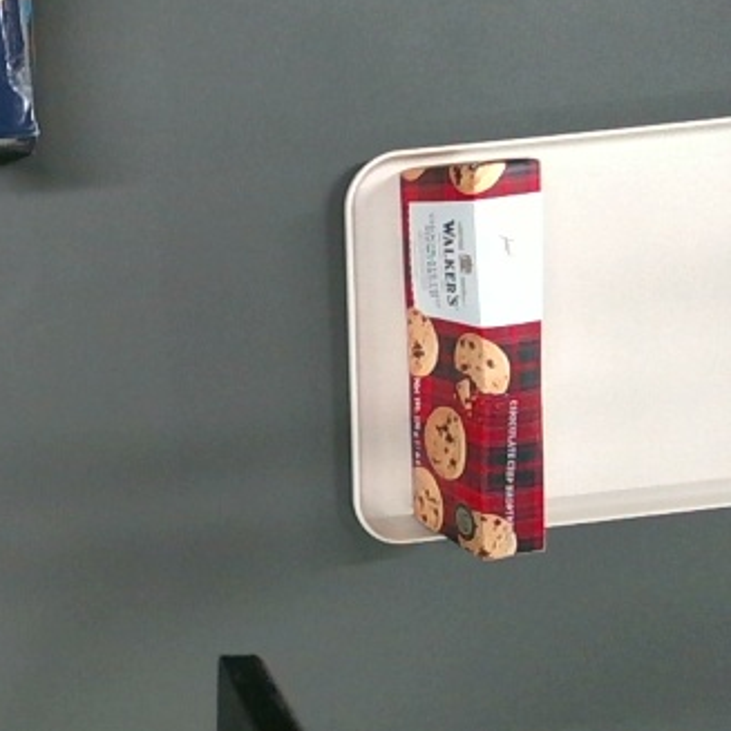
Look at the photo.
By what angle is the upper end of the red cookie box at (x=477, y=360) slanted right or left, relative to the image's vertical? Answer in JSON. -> {"direction": "left", "degrees": 1}
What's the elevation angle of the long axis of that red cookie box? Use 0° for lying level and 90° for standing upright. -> 1°
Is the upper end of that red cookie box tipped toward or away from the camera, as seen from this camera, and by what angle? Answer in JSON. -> {"direction": "toward", "degrees": 14}
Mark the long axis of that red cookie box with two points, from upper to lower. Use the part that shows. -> (x=473, y=162) and (x=480, y=557)
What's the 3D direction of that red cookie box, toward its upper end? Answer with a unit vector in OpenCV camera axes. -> (-0.05, -0.97, -0.24)
